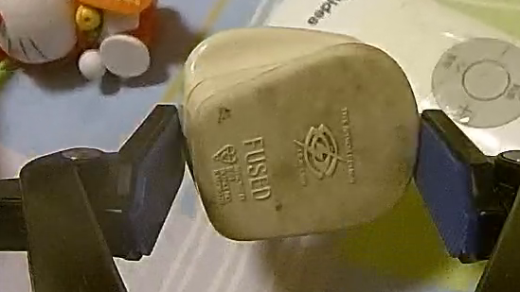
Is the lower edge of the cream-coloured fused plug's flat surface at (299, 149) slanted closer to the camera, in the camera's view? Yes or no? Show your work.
Normal (right, down, forward): (0.08, 0.39, -0.92)
Result: No.
